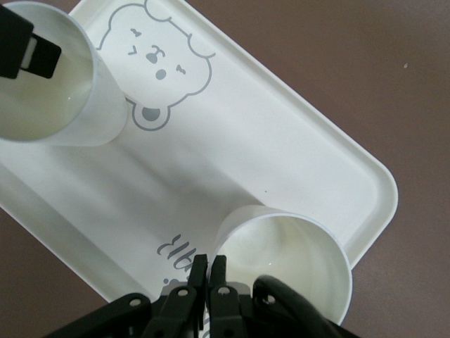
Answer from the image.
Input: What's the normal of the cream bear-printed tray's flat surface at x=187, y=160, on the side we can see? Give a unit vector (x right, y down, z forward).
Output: [0.01, -0.08, -1.00]
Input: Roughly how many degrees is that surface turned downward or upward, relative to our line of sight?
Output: 7° upward
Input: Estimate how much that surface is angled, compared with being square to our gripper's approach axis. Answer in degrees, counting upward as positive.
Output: 11
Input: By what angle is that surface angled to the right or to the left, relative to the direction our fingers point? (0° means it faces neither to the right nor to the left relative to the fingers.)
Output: 0°
